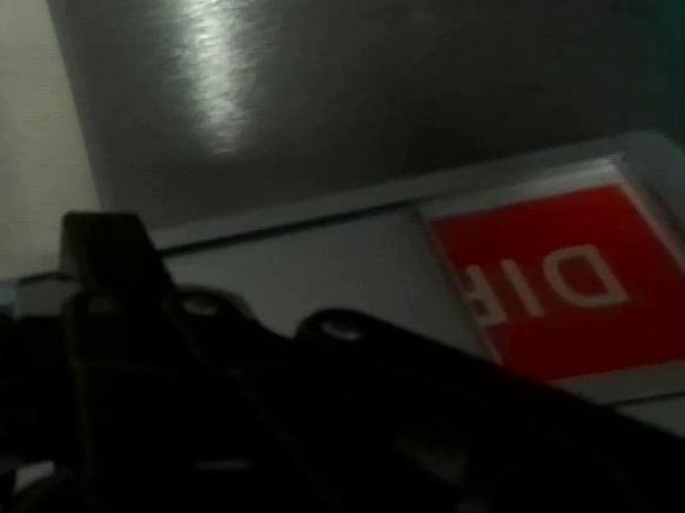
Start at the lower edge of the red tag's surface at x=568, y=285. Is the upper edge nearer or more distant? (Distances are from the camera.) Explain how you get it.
Normal (right, down, forward): x=0.06, y=-0.54, z=-0.84
Result: More distant
